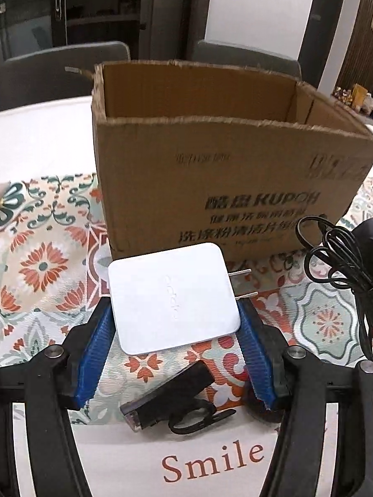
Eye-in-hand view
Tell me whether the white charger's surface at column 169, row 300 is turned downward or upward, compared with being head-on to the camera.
Up.
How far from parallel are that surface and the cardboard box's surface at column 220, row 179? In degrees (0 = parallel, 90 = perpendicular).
78°.
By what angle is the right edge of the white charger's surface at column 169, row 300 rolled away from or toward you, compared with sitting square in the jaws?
Toward by 2°.
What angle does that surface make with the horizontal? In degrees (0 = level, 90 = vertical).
14°.
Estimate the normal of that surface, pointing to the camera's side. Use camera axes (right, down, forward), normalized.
(0.02, -0.39, -0.92)
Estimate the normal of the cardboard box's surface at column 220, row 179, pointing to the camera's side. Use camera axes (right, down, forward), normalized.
(0.23, 0.80, -0.56)
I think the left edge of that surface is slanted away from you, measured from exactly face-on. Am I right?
No.
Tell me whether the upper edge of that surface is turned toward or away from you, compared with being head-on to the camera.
Toward.
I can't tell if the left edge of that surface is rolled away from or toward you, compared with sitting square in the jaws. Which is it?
Toward.
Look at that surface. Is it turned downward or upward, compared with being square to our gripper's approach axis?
Down.
